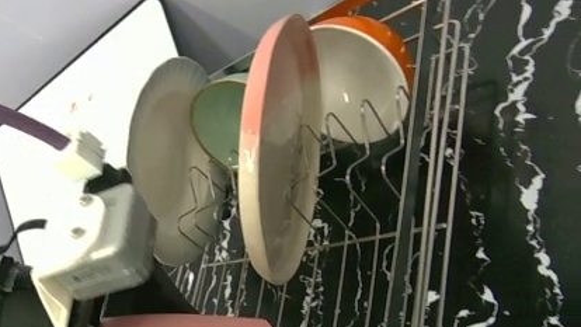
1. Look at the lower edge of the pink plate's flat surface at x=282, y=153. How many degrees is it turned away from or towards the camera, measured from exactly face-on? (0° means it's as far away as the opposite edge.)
4° away
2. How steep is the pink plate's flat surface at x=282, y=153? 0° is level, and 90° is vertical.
60°
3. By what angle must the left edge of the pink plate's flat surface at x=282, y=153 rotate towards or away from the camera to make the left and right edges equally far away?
turn it 77° away from the camera
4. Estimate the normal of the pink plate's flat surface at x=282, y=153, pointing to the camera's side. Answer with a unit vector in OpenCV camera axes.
[0.98, 0.02, -0.21]
